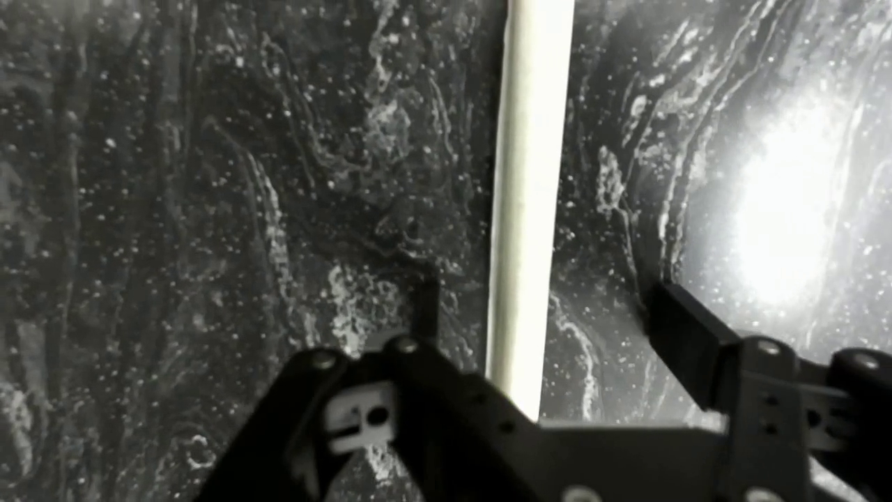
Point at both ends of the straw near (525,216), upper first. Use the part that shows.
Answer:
(541,0) and (510,418)
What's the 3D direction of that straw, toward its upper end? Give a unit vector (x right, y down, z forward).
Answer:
[0.02, -0.94, -0.35]
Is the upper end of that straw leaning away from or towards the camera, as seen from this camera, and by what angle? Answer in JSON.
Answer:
{"direction": "towards", "degrees": 19}
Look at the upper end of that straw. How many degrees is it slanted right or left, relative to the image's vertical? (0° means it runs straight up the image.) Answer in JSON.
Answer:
{"direction": "right", "degrees": 4}
